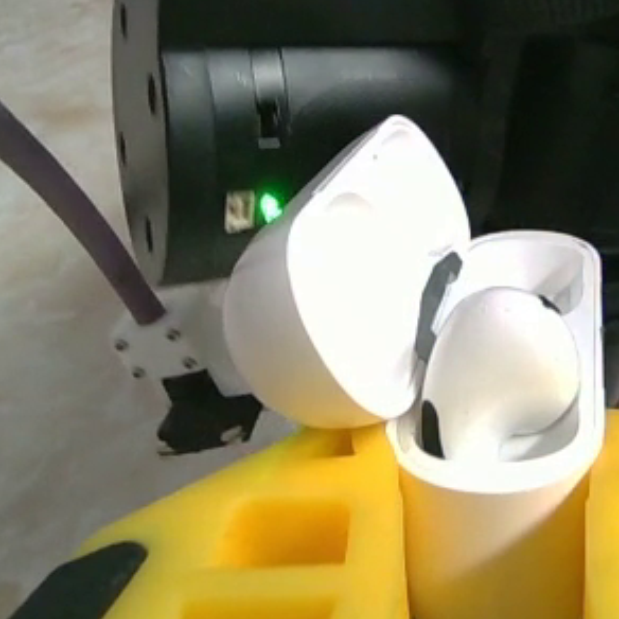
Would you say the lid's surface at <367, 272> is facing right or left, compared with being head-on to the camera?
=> Right
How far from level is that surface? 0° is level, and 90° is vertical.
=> 51°
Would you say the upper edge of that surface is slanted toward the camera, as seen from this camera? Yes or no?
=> No
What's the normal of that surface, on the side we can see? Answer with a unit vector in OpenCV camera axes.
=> x=0.77, y=-0.39, z=-0.51
